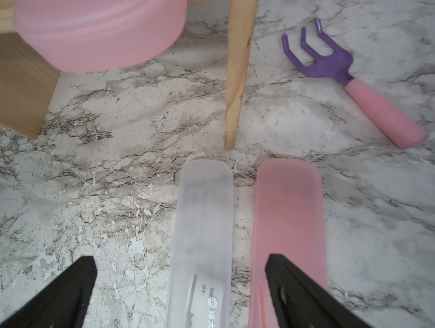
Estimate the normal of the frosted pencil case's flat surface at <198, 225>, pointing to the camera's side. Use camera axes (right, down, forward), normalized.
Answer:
x=-0.01, y=-0.31, z=-0.95
